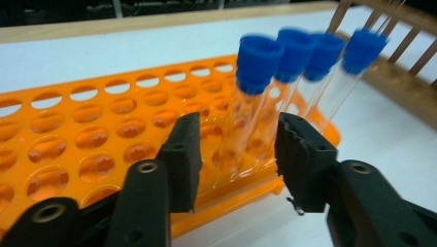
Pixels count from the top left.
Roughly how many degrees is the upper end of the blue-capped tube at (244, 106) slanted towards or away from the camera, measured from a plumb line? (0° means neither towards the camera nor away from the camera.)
Towards by 4 deg
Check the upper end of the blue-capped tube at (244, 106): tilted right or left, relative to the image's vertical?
Right
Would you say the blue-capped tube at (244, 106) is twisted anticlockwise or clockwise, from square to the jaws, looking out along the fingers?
Clockwise
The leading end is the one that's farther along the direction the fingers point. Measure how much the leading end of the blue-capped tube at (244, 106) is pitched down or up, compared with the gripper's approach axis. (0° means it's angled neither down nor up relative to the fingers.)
Down by 57 deg
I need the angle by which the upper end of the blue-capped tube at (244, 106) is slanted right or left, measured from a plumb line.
Right by 2 deg
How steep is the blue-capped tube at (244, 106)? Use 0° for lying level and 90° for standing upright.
86 deg
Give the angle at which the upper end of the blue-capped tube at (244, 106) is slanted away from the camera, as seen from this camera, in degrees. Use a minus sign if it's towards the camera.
-50
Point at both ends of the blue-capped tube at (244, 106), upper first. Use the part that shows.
(264, 36) and (224, 171)
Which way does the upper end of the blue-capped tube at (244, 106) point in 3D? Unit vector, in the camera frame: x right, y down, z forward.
[0.12, -0.63, -0.77]
